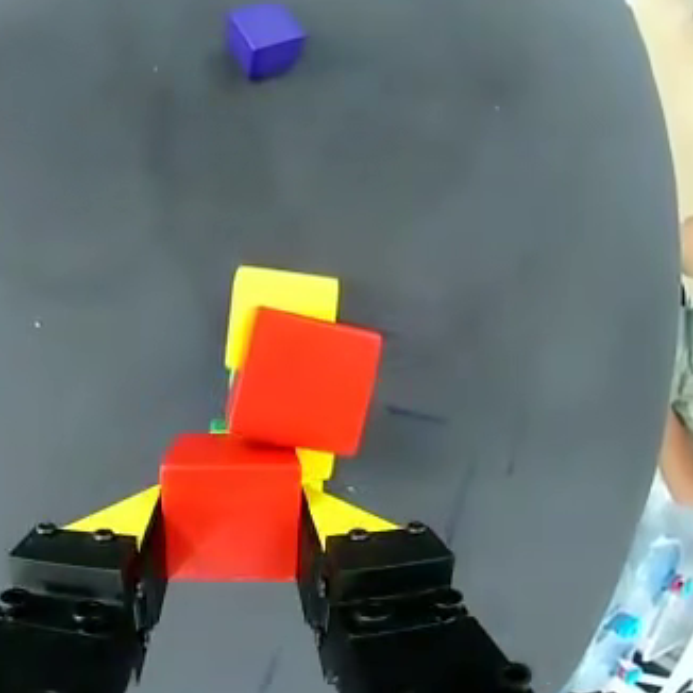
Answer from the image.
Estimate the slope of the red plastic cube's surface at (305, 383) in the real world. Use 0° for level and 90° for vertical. 5°.
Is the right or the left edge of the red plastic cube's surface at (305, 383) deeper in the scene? The right edge.
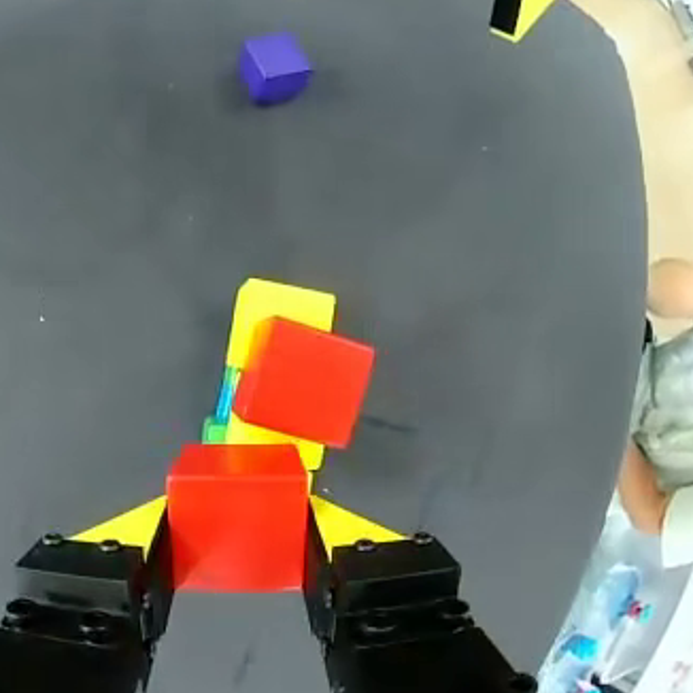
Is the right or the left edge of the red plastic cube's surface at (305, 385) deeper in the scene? The right edge.
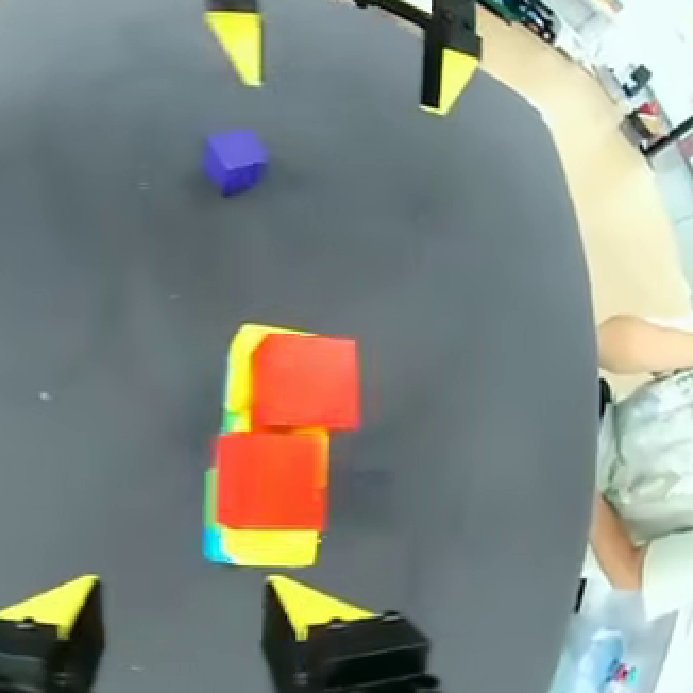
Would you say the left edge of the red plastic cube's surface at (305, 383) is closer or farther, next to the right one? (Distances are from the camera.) Closer.
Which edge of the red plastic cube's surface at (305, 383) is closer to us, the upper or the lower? The lower edge.
